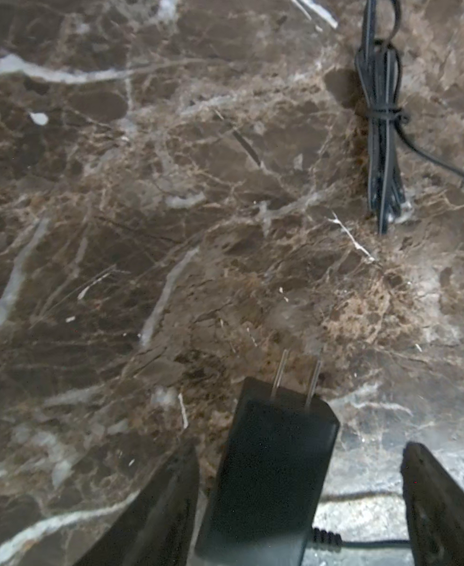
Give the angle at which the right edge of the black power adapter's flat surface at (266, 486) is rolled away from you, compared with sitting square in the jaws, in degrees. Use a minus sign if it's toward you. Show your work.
Normal (right, down, forward): [-0.09, 0.02, -1.00]
Line between the fingertips: [0.98, 0.00, -0.20]
Result: 6

